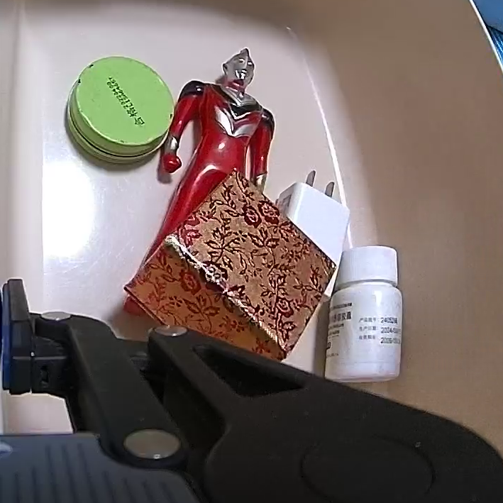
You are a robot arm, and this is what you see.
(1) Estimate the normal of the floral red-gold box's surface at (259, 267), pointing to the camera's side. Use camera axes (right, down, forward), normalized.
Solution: [0.47, -0.31, -0.82]
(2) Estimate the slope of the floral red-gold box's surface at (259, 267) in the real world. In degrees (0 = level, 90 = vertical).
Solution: 5°
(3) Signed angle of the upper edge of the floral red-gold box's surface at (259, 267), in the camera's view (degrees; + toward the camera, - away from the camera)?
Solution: -19
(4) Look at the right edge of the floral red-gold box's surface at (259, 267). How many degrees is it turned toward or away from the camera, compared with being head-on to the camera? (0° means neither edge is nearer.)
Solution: 31° away
